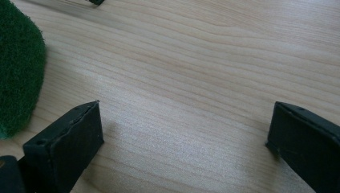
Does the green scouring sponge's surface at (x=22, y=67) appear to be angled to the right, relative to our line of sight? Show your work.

Normal (right, down, forward): x=0.99, y=-0.09, z=0.08
Result: yes

